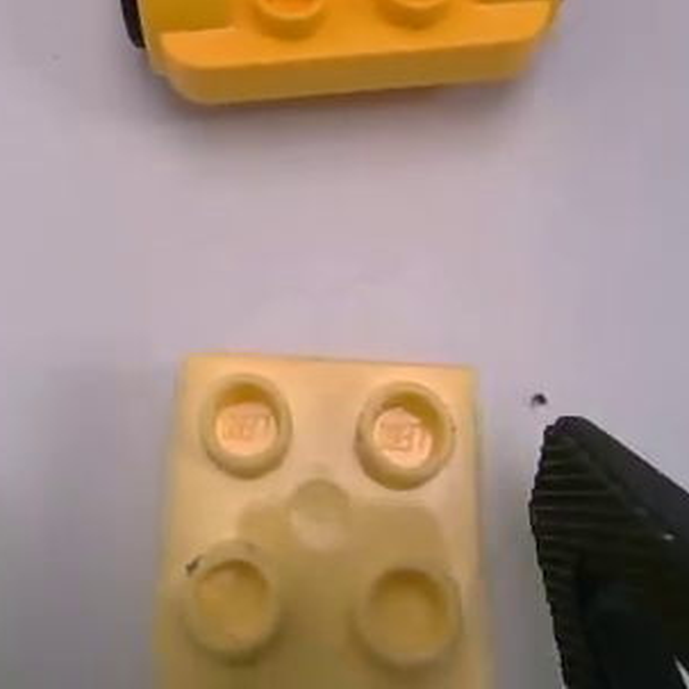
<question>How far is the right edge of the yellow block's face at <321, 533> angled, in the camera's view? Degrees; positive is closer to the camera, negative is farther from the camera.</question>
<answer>-2</answer>
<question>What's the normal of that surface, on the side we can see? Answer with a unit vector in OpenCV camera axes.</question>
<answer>x=0.05, y=-0.26, z=-0.97</answer>
